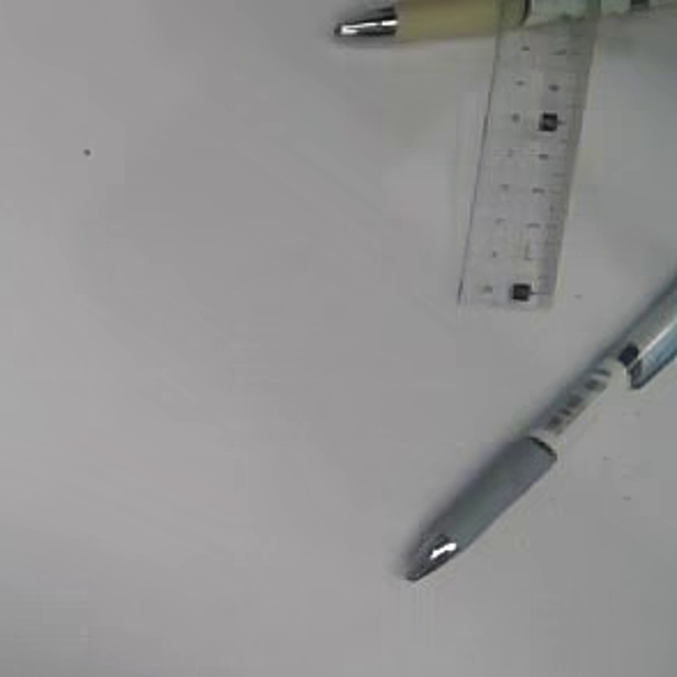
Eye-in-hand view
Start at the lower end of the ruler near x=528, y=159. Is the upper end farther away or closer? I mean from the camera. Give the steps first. Ends: upper x=552, y=1; lower x=505, y=307
Axis, lower to upper (right, down, forward): [0.11, -0.98, 0.15]
Result: Farther away
